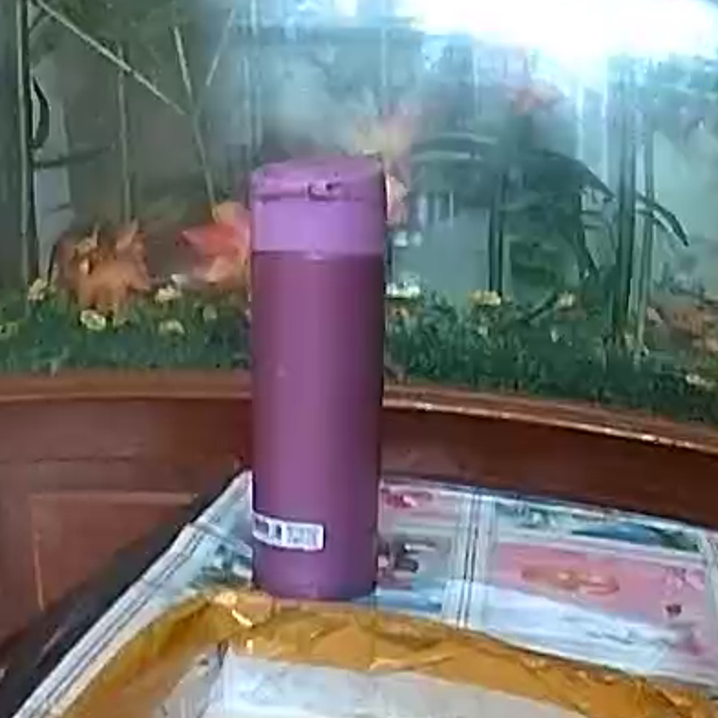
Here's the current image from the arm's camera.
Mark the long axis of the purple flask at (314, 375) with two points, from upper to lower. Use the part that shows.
(313, 155) and (311, 598)

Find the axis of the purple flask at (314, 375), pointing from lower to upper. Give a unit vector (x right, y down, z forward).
(0.04, -0.99, -0.10)

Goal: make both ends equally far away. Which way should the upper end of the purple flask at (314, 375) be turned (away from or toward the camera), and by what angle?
Turn it 7 deg away from the camera.

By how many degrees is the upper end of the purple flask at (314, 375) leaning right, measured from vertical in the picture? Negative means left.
0

